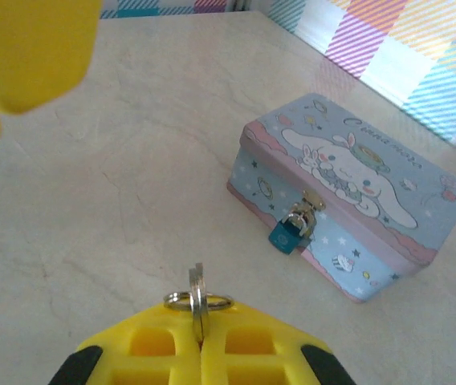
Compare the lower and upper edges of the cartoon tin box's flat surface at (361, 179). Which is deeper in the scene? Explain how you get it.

Normal (right, down, forward): (0.23, -0.63, -0.74)
Result: upper

